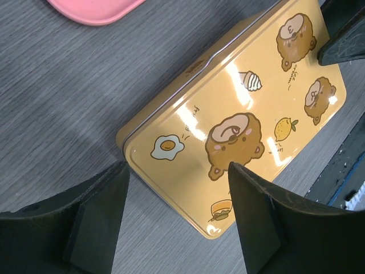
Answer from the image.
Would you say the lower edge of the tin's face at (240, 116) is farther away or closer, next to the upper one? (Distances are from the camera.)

Farther away.

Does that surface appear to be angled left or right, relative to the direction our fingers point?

Right.

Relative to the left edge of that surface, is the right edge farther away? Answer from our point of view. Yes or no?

Yes.

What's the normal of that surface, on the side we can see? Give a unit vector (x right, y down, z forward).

(0.37, 0.23, -0.90)

